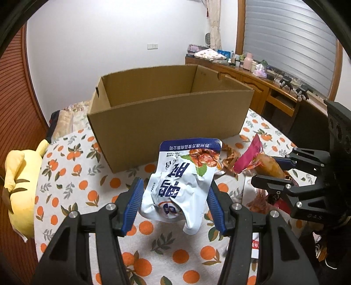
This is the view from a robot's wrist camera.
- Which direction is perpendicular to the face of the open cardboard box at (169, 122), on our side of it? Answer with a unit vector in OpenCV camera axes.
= [0.41, 0.66, -0.64]
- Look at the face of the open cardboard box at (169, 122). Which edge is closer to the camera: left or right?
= the left edge
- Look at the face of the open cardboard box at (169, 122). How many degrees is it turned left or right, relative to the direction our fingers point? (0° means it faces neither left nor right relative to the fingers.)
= 27° right
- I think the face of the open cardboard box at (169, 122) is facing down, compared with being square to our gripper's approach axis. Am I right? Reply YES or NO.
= YES
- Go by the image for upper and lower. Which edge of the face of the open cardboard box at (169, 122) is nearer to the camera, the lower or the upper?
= the upper edge
